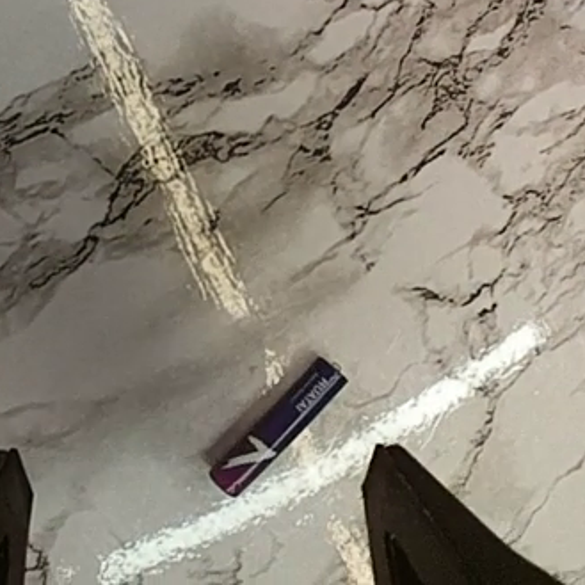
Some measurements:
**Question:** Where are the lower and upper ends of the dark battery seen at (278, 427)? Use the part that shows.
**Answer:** (220, 486) and (334, 366)

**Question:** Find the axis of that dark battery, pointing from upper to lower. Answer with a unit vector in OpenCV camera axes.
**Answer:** (-0.66, 0.74, -0.09)

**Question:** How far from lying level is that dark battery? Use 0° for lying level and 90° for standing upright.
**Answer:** 0 deg

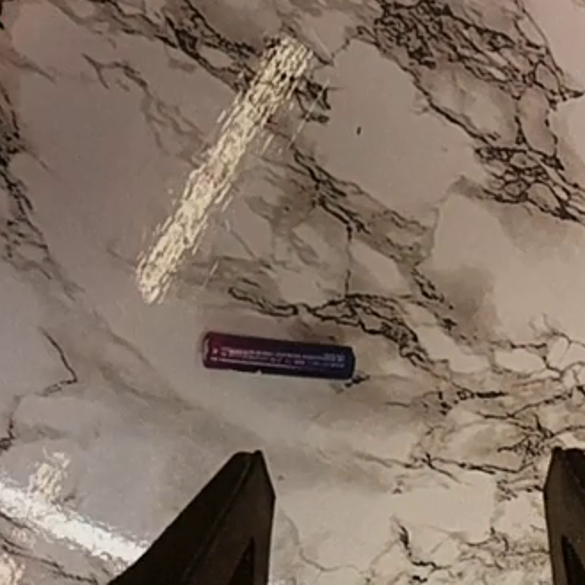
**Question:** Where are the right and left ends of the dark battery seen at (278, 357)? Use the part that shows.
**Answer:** (355, 364) and (201, 348)

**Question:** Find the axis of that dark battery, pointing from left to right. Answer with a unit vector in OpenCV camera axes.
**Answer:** (0.96, 0.13, 0.26)

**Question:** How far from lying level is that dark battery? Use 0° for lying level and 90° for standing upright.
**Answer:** 3 deg

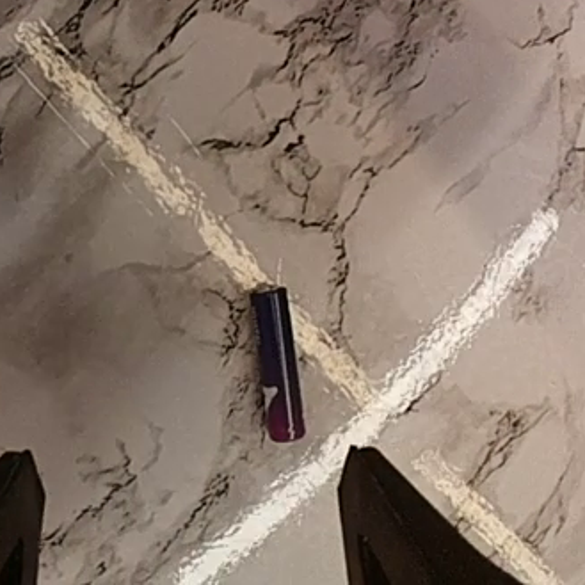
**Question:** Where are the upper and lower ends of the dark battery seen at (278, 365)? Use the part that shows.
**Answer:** (269, 288) and (287, 441)

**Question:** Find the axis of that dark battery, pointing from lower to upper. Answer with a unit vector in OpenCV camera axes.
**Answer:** (-0.13, -0.99, -0.07)

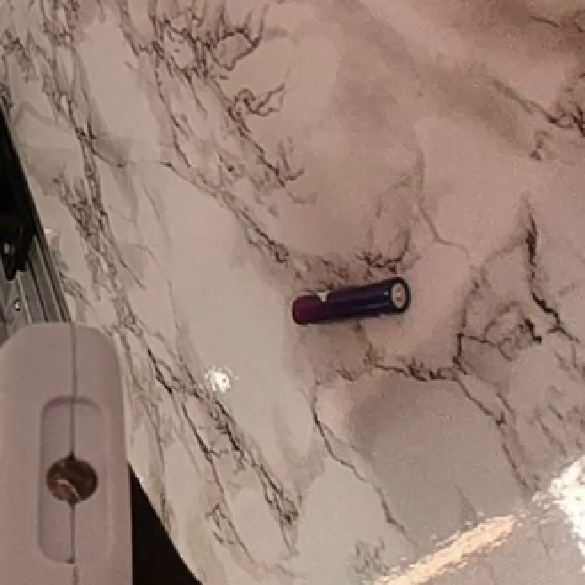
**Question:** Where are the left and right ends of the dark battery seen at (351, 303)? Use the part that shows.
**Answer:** (292, 313) and (410, 292)

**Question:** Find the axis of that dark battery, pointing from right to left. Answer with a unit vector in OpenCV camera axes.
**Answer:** (-0.74, 0.12, 0.66)

